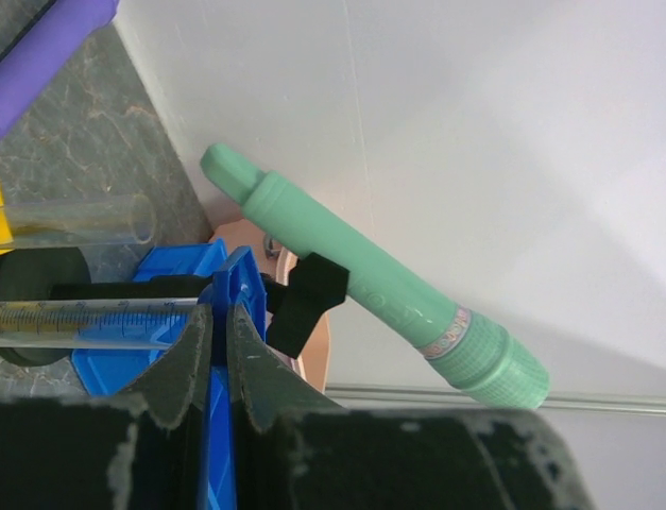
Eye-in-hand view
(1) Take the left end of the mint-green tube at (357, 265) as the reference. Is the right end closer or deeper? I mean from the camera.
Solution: deeper
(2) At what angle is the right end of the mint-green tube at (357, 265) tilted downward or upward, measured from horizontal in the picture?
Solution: down by 38 degrees
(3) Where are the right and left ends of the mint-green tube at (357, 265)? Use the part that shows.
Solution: (538, 404) and (207, 150)
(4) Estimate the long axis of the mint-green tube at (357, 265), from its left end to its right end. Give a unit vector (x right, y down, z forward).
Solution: (0.78, 0.61, 0.17)
